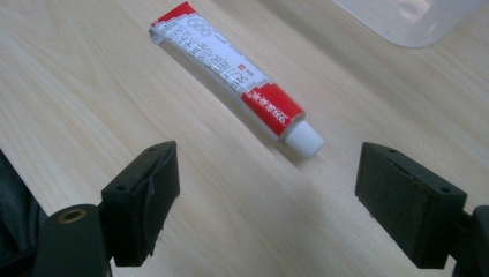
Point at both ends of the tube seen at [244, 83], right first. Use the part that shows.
[317, 151] and [163, 7]
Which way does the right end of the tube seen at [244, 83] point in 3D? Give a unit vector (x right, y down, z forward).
x=0.66, y=0.69, z=-0.32
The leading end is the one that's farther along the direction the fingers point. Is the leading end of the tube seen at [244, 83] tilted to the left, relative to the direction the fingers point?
Yes.
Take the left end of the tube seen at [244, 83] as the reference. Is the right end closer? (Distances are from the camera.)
Yes.
